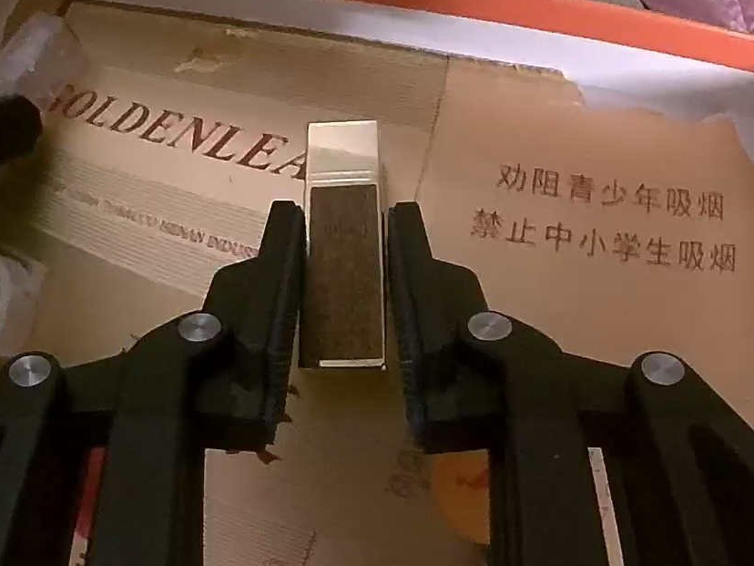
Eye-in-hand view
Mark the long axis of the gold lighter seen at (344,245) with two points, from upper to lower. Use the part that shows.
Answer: (347,120) and (342,369)
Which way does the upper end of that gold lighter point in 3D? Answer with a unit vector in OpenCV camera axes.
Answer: [-0.01, -0.93, 0.37]
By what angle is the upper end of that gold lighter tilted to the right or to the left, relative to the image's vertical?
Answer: Right by 1 degree.
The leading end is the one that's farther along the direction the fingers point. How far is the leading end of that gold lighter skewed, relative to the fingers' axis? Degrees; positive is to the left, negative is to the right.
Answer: -1
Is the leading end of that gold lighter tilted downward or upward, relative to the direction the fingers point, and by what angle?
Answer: Up by 32 degrees.
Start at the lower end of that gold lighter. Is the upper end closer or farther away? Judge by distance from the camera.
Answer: Farther away.
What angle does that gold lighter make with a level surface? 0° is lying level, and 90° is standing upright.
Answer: 8 degrees.
